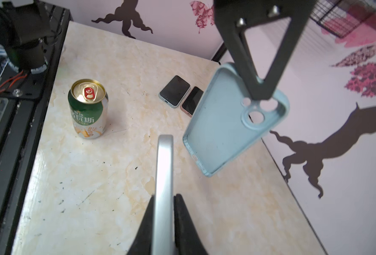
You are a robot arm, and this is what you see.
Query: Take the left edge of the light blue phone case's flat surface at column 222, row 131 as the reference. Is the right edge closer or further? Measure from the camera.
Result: Closer.
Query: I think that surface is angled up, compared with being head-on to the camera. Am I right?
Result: No.
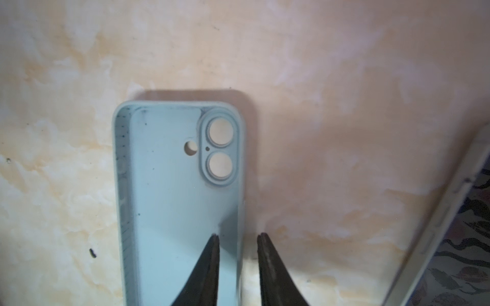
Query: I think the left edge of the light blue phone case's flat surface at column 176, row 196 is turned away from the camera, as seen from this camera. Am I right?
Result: Yes.
